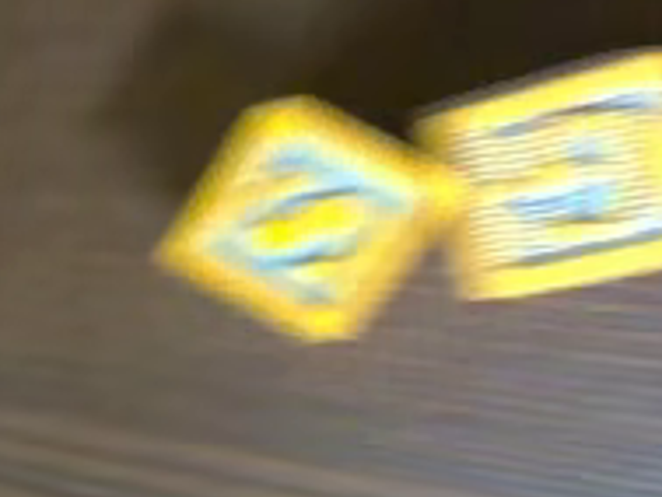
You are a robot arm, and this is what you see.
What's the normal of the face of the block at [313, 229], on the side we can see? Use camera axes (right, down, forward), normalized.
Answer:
(0.00, 0.16, -0.99)
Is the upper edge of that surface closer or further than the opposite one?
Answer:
Closer
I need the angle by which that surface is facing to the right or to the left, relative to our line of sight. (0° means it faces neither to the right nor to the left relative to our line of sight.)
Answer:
0 degrees
